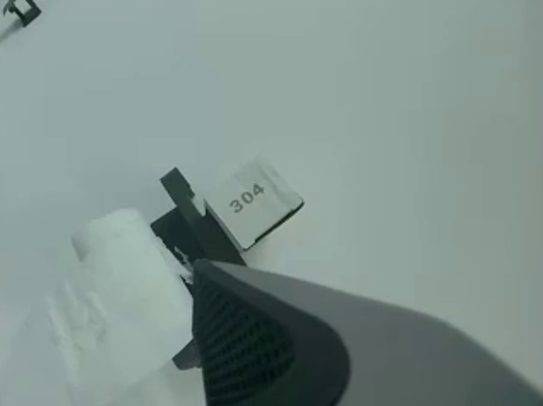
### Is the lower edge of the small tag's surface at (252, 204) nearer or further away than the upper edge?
Nearer.

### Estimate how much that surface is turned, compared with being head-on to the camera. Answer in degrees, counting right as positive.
7

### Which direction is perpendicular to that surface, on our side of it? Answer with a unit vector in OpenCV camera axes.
(0.17, -0.28, -0.95)

